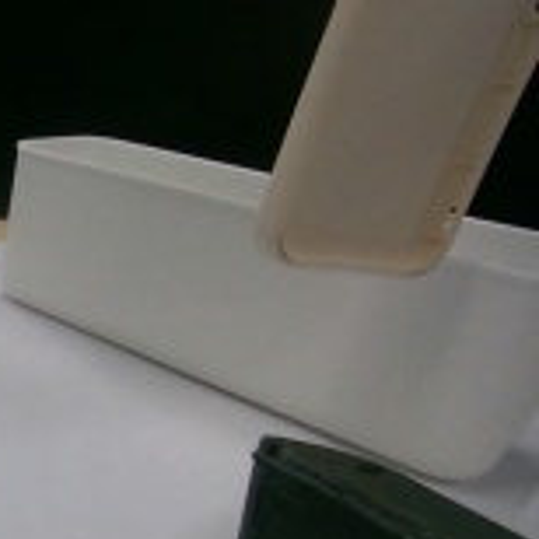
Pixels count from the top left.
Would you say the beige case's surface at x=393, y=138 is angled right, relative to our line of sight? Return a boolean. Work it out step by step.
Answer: Normal (right, down, forward): (0.57, 0.21, -0.79)
Result: true
